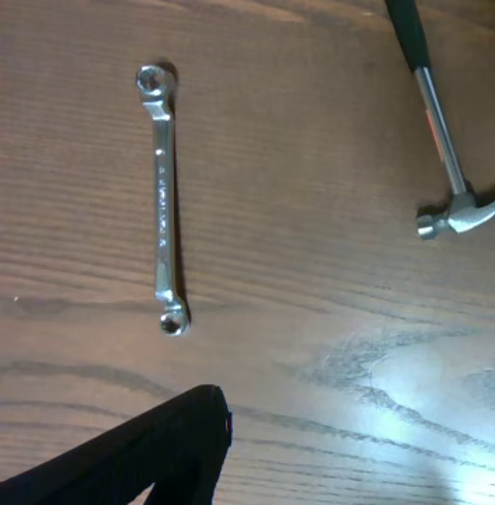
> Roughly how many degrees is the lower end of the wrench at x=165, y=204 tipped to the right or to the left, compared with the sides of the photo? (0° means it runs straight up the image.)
2° right
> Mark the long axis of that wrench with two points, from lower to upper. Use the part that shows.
x=171, y=336 and x=159, y=65
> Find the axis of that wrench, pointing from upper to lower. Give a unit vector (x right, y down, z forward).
[0.04, 1.00, -0.02]
